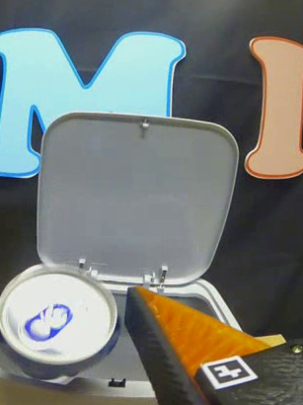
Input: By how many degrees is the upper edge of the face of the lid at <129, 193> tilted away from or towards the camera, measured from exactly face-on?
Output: 19° towards
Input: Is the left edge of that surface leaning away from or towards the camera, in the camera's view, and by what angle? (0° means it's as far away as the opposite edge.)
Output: 2° towards
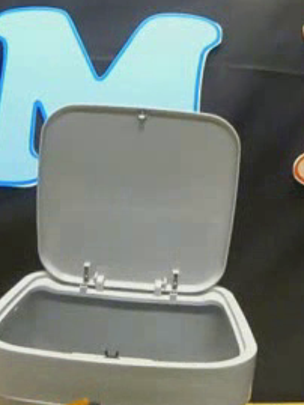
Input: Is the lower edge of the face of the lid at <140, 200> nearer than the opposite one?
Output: Nope
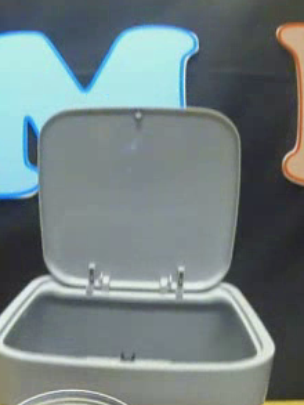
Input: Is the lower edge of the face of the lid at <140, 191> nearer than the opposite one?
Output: Nope
